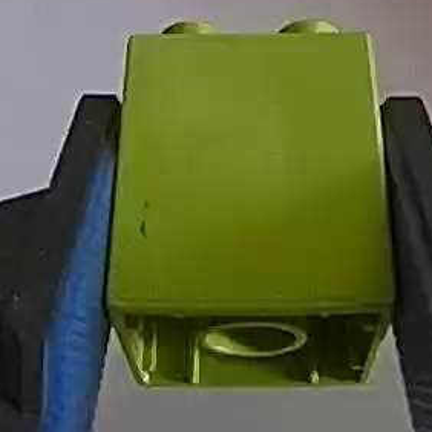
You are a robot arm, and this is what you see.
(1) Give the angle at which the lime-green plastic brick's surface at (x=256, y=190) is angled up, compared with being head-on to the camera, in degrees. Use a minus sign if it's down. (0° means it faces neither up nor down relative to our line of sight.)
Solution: 27
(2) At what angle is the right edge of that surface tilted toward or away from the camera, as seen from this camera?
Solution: toward by 1°
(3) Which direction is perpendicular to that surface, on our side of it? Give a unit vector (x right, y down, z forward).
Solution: x=-0.05, y=-0.43, z=-0.90
